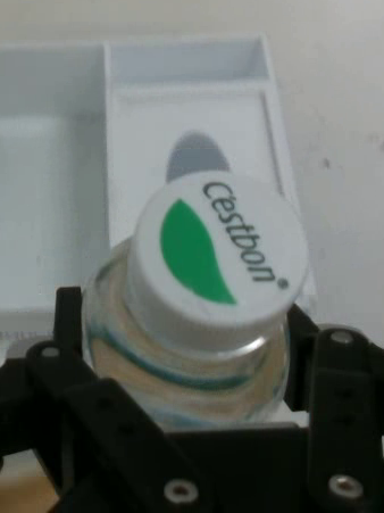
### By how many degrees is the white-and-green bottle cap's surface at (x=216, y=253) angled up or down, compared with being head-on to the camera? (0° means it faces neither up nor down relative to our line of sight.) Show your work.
Normal (right, down, forward): x=0.12, y=-0.57, z=-0.81
Result: 36° up

